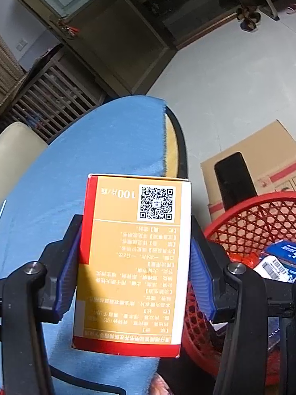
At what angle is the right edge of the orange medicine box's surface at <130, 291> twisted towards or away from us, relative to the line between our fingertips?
3 deg towards us
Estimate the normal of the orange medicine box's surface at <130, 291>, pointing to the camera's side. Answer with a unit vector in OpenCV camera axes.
(0.02, -0.29, -0.96)
